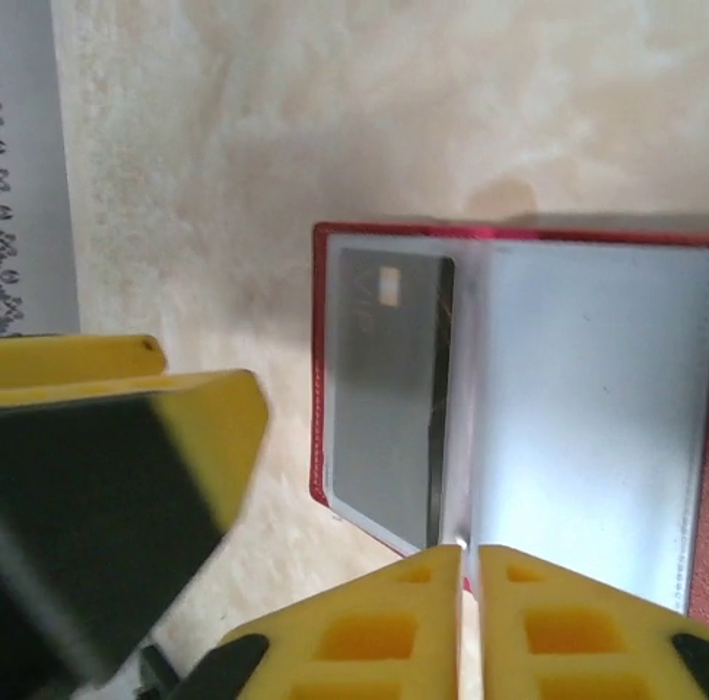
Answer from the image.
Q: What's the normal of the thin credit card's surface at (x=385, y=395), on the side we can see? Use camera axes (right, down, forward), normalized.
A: [-0.84, 0.09, -0.54]
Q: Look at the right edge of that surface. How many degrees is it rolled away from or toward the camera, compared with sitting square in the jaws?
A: Toward the camera by 46 deg
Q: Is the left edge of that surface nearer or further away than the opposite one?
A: Further away
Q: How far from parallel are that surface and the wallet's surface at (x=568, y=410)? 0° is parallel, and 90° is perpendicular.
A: 3 deg
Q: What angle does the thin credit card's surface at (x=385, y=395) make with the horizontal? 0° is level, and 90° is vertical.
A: 1 deg
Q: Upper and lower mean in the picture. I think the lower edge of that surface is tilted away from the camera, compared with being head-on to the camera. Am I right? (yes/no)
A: Yes
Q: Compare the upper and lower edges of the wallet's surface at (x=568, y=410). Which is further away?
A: The lower edge
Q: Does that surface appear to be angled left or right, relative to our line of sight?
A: Left
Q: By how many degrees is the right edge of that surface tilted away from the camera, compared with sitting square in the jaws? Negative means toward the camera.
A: -43
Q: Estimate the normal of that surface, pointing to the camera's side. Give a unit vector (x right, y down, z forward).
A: [-0.81, 0.09, -0.58]
